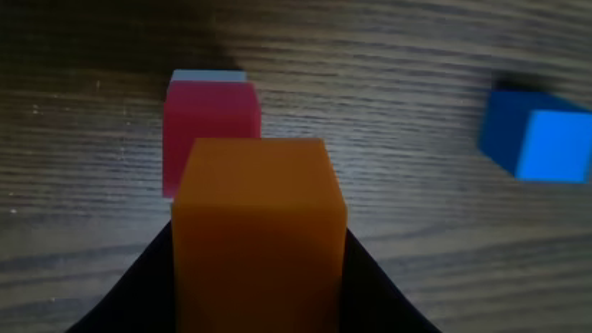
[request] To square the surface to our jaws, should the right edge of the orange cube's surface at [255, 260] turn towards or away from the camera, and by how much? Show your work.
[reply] Normal (right, down, forward): (0.13, 0.38, -0.92)
Line between the fingertips: (1.00, 0.02, 0.03)
Result: Turn it towards the camera by 6°
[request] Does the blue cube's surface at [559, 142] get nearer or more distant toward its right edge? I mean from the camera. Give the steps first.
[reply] Normal (right, down, forward): (0.13, 0.40, -0.91)
Result: More distant
